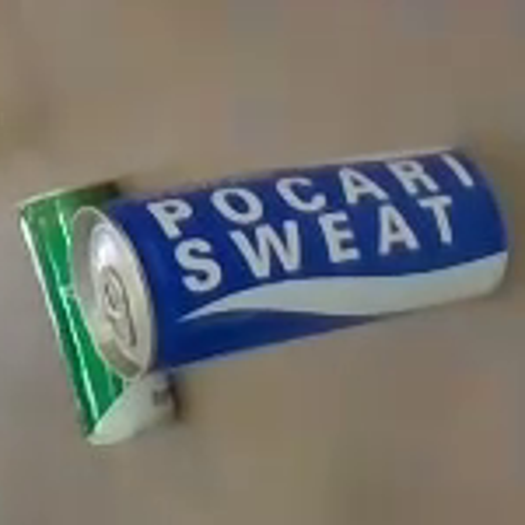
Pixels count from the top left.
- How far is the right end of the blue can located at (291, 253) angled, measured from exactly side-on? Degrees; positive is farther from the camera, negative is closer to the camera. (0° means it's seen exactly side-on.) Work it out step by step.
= Ends: right (502, 216); left (81, 300)
Axis, left to right (right, down, forward): (0.85, -0.20, 0.48)
Result: 31
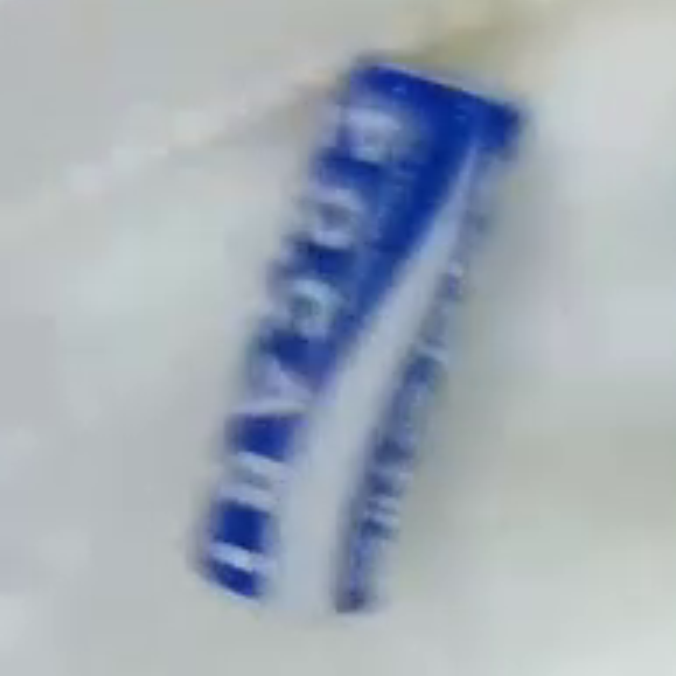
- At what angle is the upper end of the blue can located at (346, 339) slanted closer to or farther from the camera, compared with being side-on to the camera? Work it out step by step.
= Ends: upper (438, 76); lower (278, 610)
Axis, lower to upper (right, down, forward): (0.28, -0.96, -0.07)
Result: closer to the camera by 4°
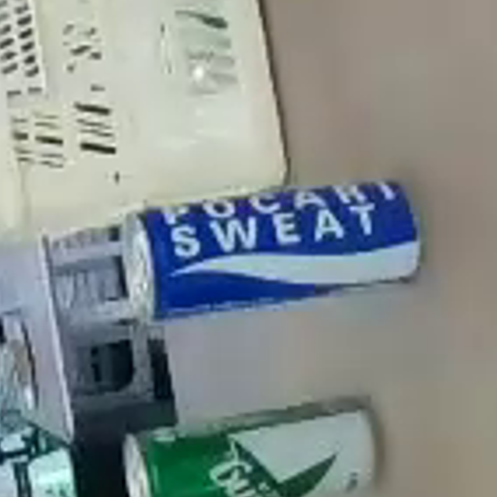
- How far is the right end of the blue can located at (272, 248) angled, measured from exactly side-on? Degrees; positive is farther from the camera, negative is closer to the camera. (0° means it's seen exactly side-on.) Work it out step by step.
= Ends: right (417, 225); left (127, 274)
Axis, left to right (right, down, forward): (0.95, -0.17, 0.28)
Result: 18
